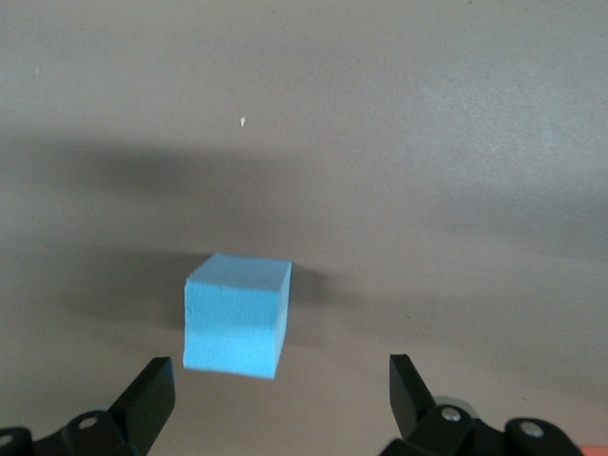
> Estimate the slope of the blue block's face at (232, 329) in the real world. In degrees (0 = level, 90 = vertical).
4 deg.
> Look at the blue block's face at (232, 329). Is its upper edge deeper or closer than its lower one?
Closer.
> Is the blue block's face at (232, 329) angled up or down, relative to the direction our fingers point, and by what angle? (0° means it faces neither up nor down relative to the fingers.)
2 deg down.
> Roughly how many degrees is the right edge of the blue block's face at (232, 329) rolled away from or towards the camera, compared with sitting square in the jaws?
2 deg towards the camera.
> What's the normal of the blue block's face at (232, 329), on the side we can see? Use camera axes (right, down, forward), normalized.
x=-0.03, y=0.15, z=-0.99
